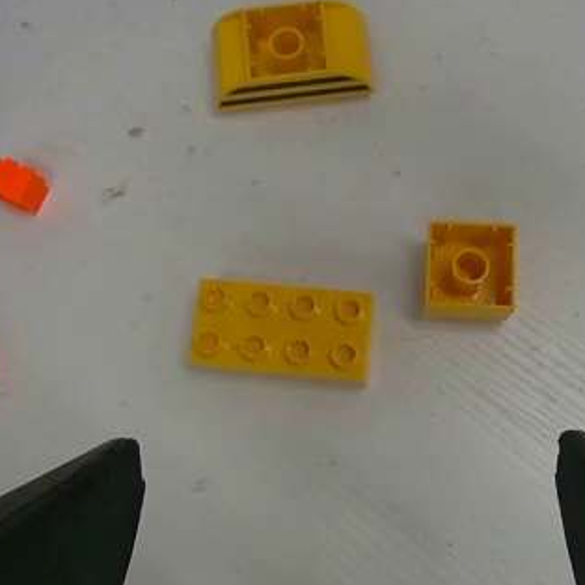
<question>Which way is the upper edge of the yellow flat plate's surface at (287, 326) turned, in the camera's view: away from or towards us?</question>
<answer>away</answer>
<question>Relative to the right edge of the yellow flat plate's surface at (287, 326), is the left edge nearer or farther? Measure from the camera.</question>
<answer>farther</answer>
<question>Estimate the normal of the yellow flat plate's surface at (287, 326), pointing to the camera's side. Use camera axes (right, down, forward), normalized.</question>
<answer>(-0.14, -0.26, -0.96)</answer>
